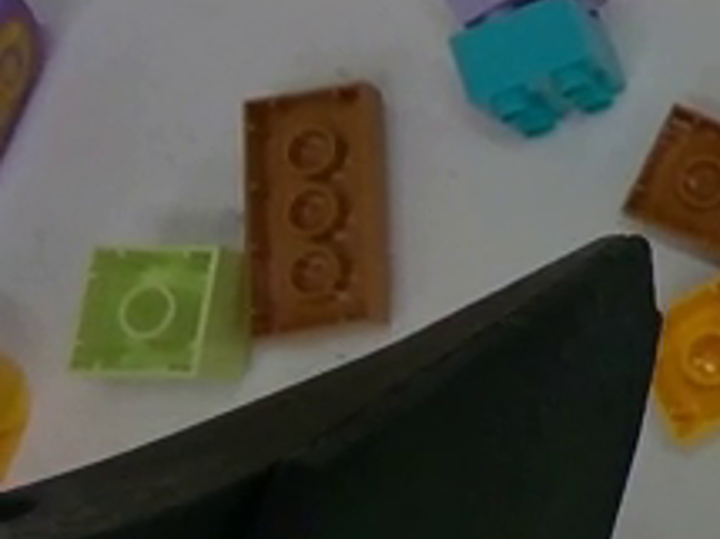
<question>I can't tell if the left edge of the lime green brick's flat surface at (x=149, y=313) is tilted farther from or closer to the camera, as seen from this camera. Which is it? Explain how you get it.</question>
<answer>Normal (right, down, forward): (-0.43, -0.18, -0.88)
Result: Farther from the camera</answer>
